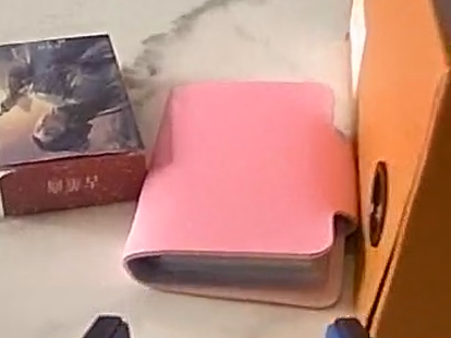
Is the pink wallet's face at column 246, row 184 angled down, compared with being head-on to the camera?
No.
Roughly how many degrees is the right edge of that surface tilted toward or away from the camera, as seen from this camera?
3 degrees toward.
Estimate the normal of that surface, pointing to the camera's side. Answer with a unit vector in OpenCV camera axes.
(-0.05, -0.77, -0.63)
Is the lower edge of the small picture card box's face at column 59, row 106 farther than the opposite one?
No.
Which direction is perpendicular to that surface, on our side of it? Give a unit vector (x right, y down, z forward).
(0.07, -0.76, -0.65)
